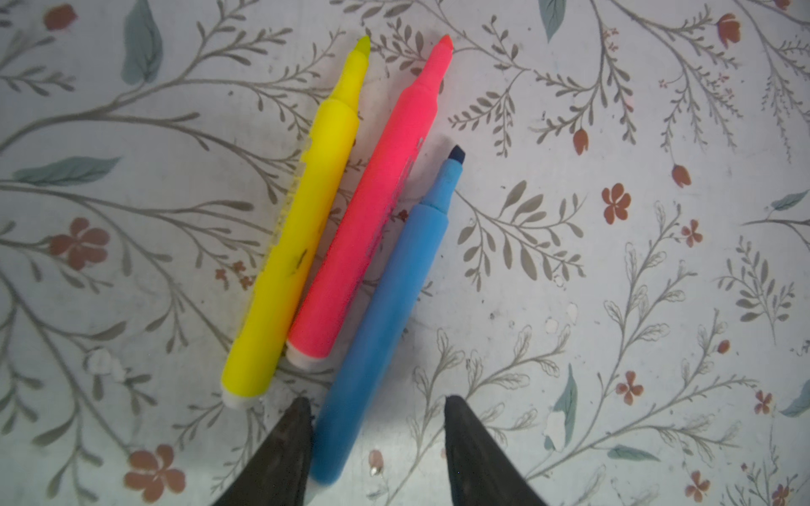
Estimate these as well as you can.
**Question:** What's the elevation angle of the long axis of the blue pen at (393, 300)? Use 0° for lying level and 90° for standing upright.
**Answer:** 3°.

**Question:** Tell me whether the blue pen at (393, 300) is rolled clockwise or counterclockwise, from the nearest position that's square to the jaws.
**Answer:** CW.

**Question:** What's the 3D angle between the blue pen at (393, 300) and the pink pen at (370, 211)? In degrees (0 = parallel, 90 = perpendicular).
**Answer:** 3°.

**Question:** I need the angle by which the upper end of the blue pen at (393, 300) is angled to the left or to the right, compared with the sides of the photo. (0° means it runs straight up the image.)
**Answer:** 24° right.

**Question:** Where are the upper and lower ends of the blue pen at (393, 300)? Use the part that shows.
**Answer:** (460, 147) and (313, 479)

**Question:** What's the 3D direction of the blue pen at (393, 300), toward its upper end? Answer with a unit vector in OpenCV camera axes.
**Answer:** x=0.42, y=-0.89, z=0.16

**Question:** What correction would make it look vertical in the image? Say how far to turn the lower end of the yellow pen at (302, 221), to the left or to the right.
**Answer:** Turn it 19° right.

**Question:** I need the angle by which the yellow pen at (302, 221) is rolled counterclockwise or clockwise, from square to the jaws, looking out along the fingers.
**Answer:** 22° CW.

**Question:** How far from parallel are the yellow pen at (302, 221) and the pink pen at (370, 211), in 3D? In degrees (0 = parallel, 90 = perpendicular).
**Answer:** 6°.

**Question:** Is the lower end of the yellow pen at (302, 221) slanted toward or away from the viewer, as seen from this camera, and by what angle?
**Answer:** 6° toward.

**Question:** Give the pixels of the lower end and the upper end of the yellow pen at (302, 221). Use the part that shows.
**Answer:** (237, 409) and (366, 35)

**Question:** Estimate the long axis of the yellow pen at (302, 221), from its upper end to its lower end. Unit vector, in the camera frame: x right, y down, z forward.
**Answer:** x=-0.32, y=0.94, z=-0.09

